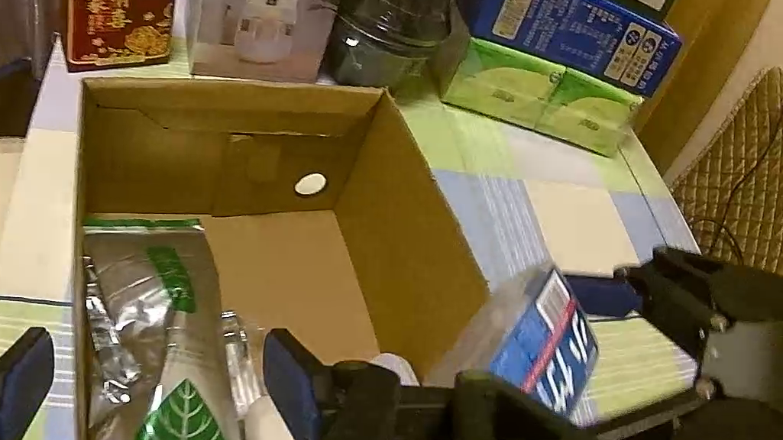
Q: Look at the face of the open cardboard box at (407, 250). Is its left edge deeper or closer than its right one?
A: Deeper.
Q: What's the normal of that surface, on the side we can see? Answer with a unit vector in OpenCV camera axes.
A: x=-0.86, y=0.04, z=-0.51
